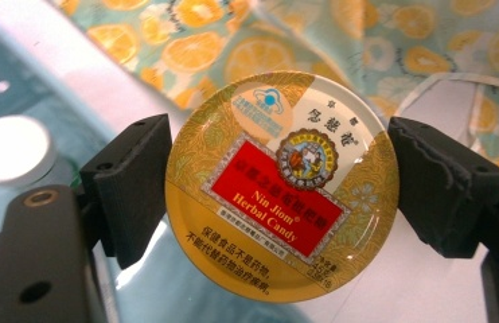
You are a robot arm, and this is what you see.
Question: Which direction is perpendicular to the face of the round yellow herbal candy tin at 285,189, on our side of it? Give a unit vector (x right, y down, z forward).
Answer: [-0.01, 0.07, -1.00]

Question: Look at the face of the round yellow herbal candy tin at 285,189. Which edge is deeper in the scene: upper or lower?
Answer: Lower.

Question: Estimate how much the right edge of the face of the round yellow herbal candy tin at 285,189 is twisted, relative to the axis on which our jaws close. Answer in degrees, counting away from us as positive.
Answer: 1

